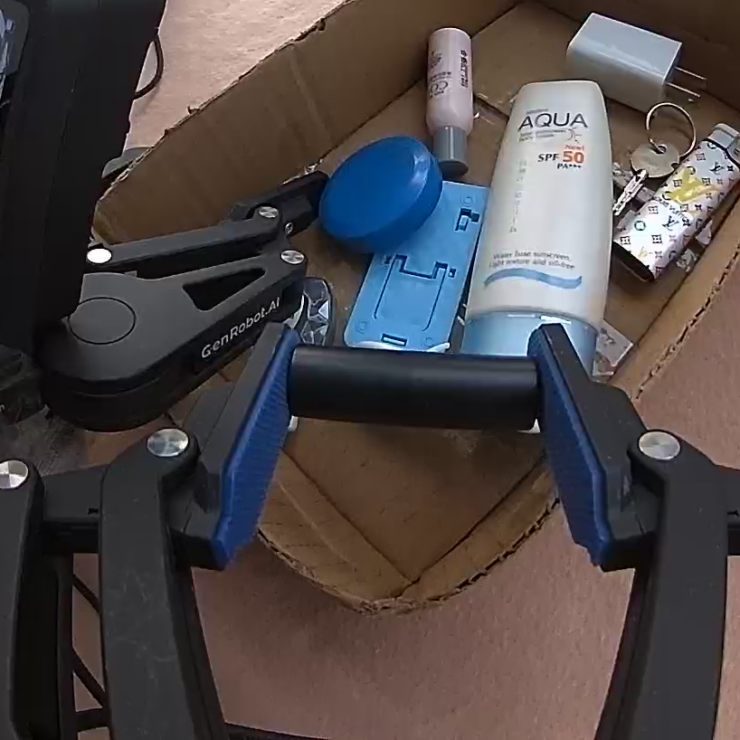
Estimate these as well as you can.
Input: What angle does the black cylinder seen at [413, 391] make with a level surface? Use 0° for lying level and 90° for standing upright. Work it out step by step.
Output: Ends: right [540, 399]; left [287, 377]
Axis, left to right (right, down, forward): (0.99, 0.10, -0.05)
Up: (-0.20, -0.27, -0.94)
Result: 10°
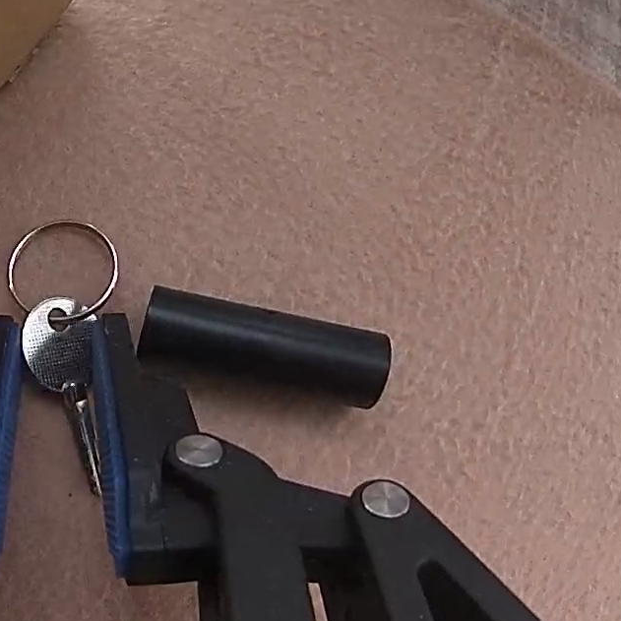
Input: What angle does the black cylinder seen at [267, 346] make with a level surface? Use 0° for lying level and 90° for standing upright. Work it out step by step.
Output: Ends: right [388, 376]; left [145, 313]
Axis, left to right (right, down, forward): (0.94, 0.25, 0.21)
Up: (0.26, -0.23, -0.94)
Result: 0°
